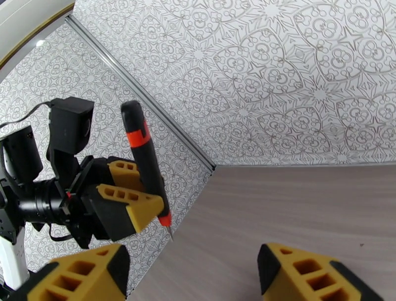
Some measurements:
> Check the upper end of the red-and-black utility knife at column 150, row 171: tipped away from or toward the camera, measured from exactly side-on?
toward
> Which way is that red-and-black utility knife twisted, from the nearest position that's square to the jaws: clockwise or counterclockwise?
counterclockwise
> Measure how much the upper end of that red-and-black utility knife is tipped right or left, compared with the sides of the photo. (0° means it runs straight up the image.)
left by 19°
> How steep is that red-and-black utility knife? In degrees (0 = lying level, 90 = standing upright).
59°
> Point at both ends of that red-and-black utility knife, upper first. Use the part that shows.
column 128, row 101 and column 175, row 239
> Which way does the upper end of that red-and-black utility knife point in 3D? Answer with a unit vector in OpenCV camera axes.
x=-0.15, y=-0.84, z=-0.52
